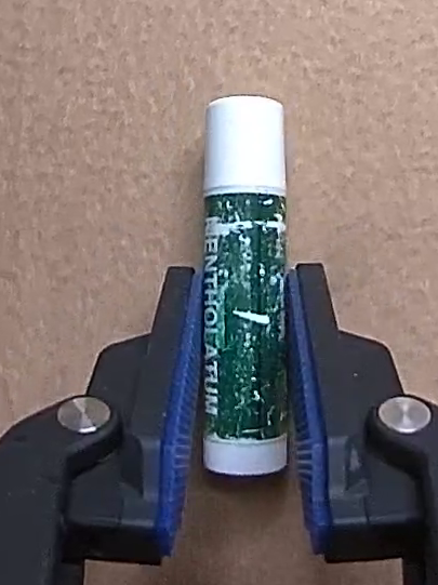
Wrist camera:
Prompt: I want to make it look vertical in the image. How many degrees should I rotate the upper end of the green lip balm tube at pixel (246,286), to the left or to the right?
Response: Turn it 1° left

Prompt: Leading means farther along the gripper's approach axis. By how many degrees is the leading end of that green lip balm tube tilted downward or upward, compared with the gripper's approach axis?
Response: 60° up

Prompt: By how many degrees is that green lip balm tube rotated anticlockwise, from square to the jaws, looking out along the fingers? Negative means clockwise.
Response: -1

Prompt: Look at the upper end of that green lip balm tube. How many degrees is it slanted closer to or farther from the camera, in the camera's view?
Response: 0°

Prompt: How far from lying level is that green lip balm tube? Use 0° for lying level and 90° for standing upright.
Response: 0°

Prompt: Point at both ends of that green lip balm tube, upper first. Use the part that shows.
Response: (249,96) and (243,475)

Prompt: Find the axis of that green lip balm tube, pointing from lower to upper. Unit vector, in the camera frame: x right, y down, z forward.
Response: [0.02, -1.00, 0.00]

